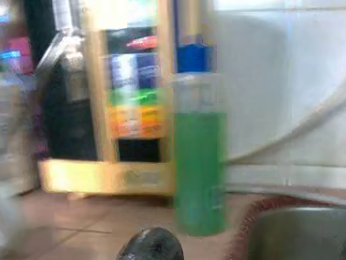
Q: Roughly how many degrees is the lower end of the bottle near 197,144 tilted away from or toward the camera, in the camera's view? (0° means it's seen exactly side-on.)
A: away from the camera by 6°
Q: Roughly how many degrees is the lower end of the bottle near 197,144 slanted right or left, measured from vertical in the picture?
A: right by 2°
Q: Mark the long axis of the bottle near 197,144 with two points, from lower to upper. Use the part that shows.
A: 201,235 and 193,44
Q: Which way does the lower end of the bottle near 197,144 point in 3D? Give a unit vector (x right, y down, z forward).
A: (0.04, 1.00, 0.06)
